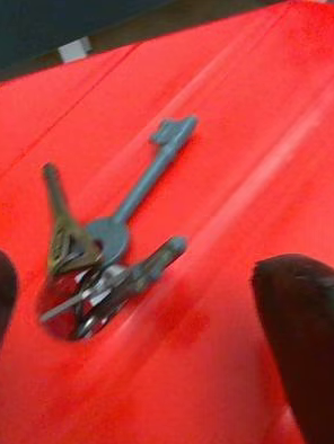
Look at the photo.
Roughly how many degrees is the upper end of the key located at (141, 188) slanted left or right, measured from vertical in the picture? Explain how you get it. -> Ends: upper (189, 113); lower (95, 258)
Result: 33 degrees right.
